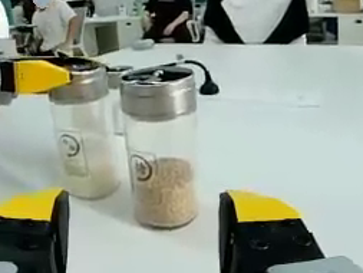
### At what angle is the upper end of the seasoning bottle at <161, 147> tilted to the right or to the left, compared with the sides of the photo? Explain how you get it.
Ends: upper <153, 67>; lower <169, 227>
Result: 6° left

